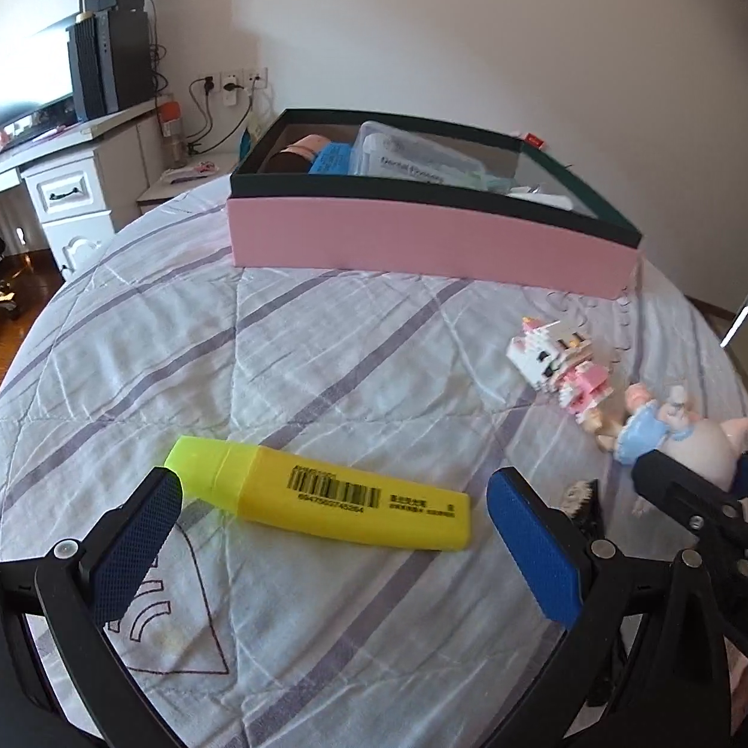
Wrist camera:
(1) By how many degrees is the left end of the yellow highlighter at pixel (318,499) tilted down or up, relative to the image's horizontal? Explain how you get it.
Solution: Ends: left (166,454); right (473,527)
Result: 13 deg up
